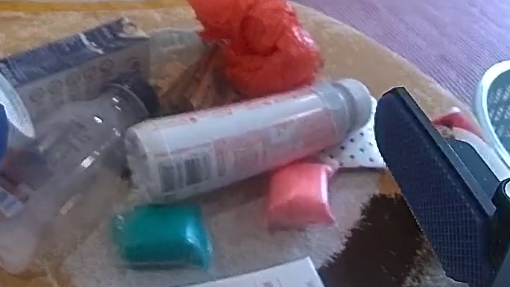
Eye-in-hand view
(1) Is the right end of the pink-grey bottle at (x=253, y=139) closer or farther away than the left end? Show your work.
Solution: Ends: right (x=375, y=97); left (x=128, y=171)
Axis, left to right (right, down, forward): x=0.84, y=-0.26, z=0.48
Result: farther away
